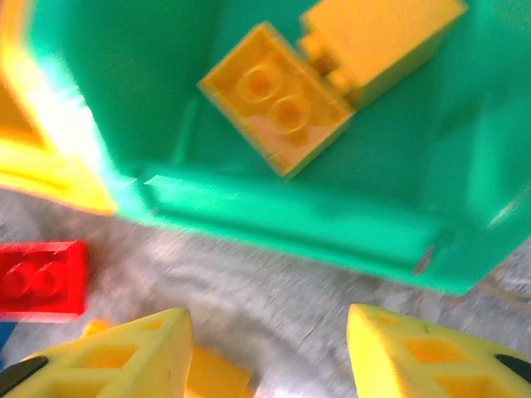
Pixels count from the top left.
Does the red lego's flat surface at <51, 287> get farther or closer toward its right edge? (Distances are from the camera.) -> closer
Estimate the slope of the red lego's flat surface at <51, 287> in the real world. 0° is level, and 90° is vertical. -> 4 deg
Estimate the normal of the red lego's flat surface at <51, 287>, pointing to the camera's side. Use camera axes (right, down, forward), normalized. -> [-0.18, -0.05, -0.98]
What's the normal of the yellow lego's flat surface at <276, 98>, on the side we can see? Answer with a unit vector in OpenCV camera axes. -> [-0.19, 0.03, -0.98]
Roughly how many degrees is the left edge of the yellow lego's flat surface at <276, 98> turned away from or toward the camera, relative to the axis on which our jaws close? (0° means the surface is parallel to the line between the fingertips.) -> away by 10 deg
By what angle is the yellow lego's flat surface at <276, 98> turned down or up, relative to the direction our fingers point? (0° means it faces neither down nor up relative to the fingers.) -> up by 24 deg
